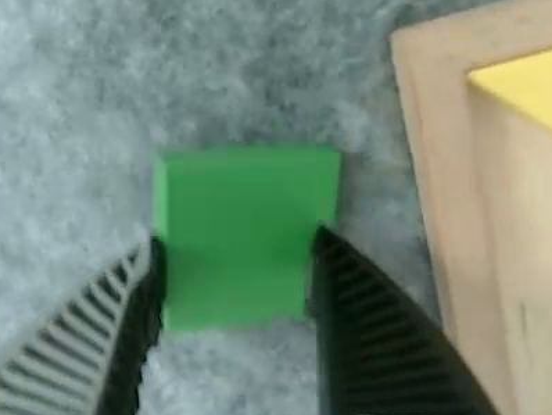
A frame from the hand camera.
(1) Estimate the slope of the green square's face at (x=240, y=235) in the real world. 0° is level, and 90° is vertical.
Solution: 12 degrees
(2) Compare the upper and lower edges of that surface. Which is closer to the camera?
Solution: the upper edge
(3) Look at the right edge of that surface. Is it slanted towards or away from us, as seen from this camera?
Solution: away
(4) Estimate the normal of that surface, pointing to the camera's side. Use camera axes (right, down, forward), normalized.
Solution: x=0.23, y=0.41, z=-0.88
